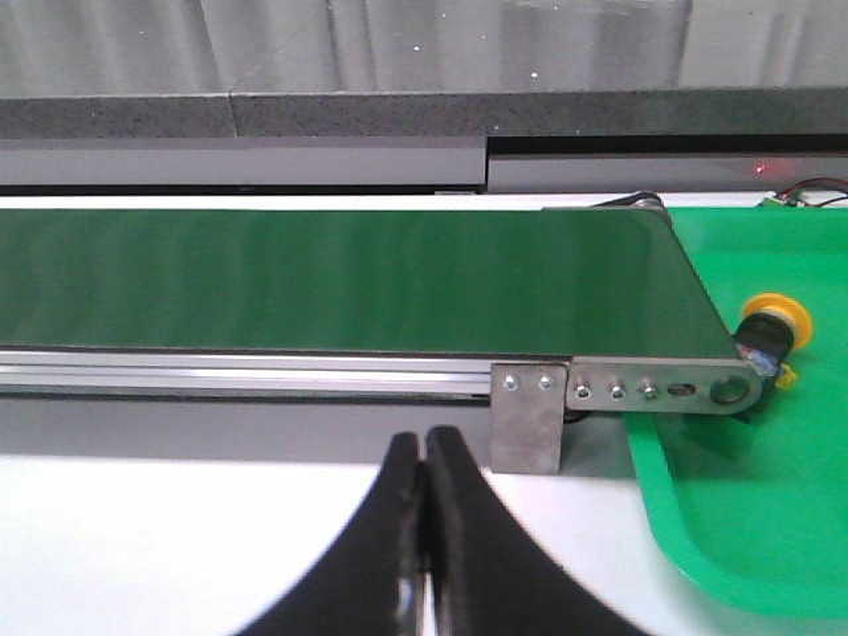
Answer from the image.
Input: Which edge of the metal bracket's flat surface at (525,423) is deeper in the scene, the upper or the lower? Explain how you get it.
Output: Normal (right, down, forward): x=-0.09, y=0.56, z=-0.82
Result: Lower
